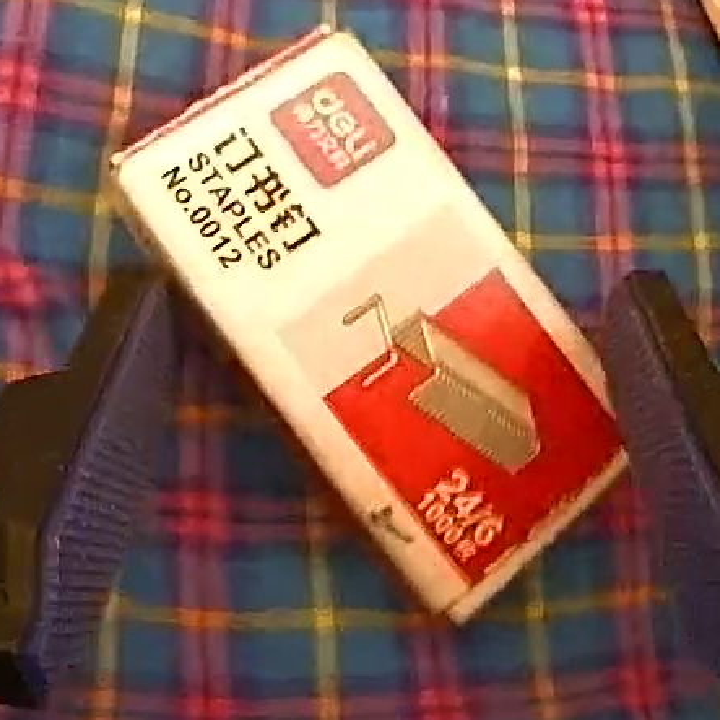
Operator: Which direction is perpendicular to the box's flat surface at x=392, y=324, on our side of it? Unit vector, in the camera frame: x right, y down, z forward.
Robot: x=0.24, y=-0.12, z=-0.96
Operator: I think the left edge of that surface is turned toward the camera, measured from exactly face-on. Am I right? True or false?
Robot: true
